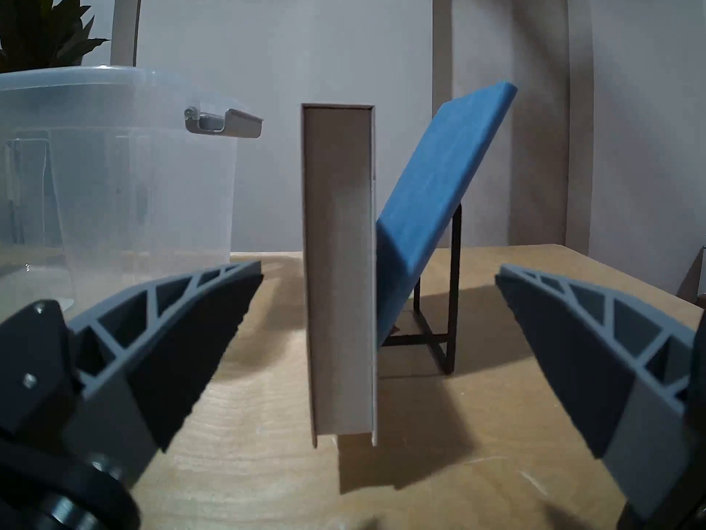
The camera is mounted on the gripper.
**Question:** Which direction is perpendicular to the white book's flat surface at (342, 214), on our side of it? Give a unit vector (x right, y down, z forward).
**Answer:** x=0.11, y=0.31, z=-0.94

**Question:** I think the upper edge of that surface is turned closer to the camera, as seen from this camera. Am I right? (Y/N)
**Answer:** Y

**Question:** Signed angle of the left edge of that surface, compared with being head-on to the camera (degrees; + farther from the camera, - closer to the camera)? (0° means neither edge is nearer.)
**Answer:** -5

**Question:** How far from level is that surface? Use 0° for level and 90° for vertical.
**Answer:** 88°.

